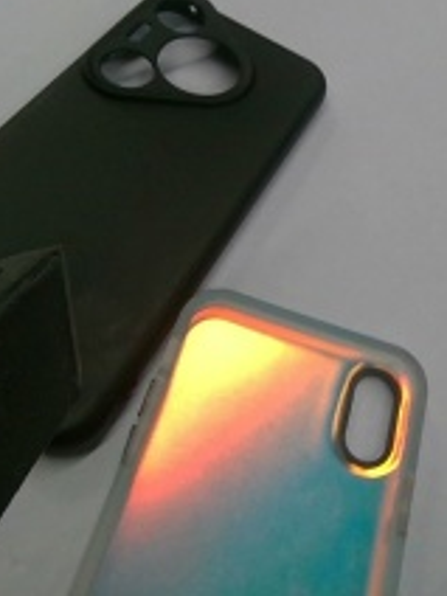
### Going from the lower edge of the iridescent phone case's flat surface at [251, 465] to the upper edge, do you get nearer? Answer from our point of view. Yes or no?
no

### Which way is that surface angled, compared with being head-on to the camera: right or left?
right

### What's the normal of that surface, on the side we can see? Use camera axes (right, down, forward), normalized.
(0.13, -0.42, -0.90)

